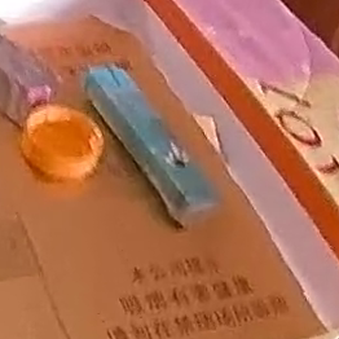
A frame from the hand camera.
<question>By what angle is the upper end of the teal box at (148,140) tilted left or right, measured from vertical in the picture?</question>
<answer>Left by 35 degrees.</answer>
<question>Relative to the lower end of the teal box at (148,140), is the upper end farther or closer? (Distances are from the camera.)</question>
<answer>Farther.</answer>
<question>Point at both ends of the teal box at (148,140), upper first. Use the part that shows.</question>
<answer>(93,64) and (200,217)</answer>
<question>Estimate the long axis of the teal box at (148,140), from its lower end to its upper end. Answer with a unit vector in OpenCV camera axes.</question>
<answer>x=-0.50, y=-0.71, z=0.50</answer>
